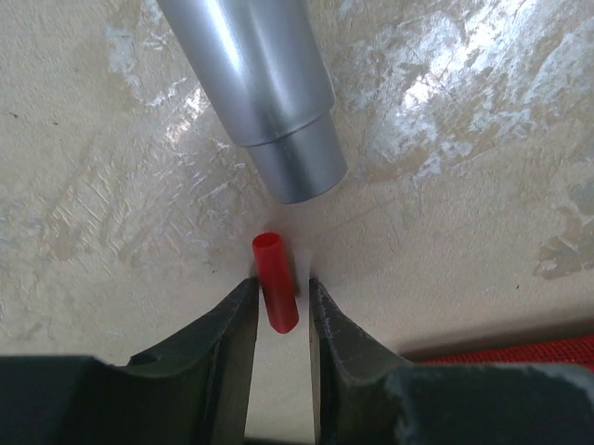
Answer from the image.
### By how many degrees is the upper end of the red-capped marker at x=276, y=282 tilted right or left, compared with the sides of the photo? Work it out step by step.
Ends: upper x=265, y=232; lower x=287, y=332
Result: left by 13 degrees

